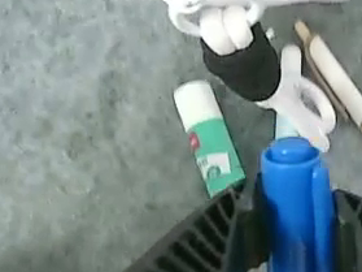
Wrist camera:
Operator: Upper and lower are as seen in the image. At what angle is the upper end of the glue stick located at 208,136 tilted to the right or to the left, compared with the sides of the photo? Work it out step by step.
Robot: Ends: upper 189,83; lower 228,190
Result: To the left by 20 deg
